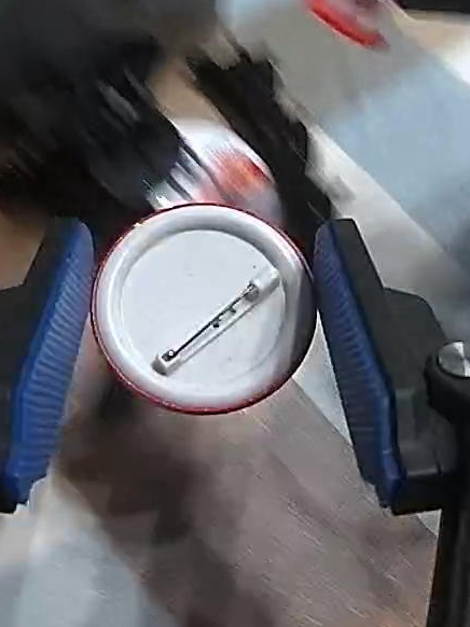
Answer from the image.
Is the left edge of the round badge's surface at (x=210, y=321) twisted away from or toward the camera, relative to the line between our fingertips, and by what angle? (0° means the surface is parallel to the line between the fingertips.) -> 0 deg
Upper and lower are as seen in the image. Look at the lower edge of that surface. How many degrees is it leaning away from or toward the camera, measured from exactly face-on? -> Toward the camera by 17 deg
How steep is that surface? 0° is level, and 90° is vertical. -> 6 deg
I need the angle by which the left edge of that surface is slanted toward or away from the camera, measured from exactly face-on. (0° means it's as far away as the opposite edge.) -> Toward the camera by 1 deg
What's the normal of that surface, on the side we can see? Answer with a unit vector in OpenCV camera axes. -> [0.05, -0.30, -0.95]
